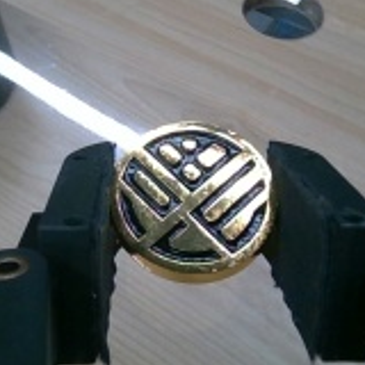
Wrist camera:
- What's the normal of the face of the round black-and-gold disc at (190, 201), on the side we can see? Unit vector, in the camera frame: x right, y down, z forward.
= x=0.00, y=-0.41, z=-0.91
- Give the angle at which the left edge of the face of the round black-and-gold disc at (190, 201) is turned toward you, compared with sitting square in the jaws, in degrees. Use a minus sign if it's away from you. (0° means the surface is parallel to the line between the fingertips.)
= -4
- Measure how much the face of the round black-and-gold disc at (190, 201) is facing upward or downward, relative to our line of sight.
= 22° up.
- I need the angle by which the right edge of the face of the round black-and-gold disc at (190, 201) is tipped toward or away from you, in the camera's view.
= 1° away.
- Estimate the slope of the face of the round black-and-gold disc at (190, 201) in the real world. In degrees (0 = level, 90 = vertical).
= 6°.
